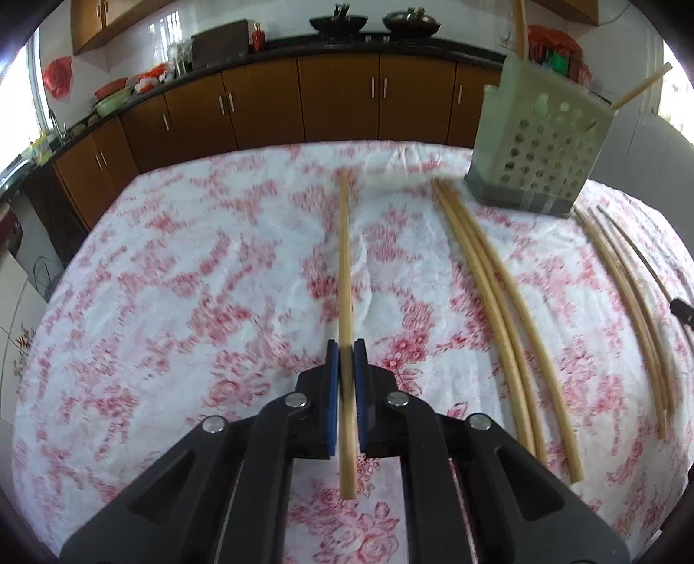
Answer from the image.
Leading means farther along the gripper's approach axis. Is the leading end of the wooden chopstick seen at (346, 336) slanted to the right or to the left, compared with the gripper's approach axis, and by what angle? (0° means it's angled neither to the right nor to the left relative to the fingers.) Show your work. Ends: upper (343, 169); lower (348, 500)
Axis, lower to upper (right, down, forward): x=-0.02, y=-0.75, z=0.66
Fingers: x=-0.02, y=-0.26, z=0.97
Result: 0 deg
